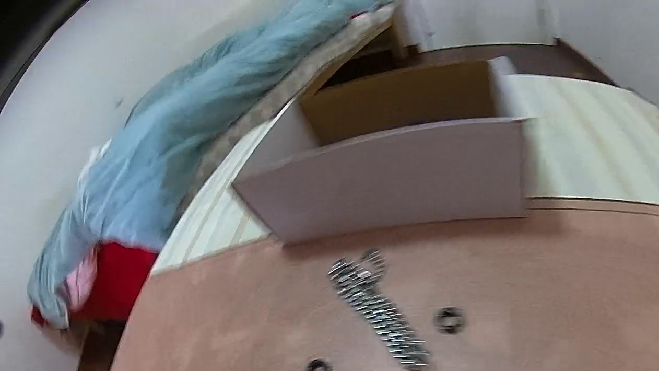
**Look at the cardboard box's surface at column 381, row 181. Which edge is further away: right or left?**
Left

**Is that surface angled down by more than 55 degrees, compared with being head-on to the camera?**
No

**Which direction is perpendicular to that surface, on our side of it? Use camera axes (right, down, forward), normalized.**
(-0.22, 0.64, -0.73)

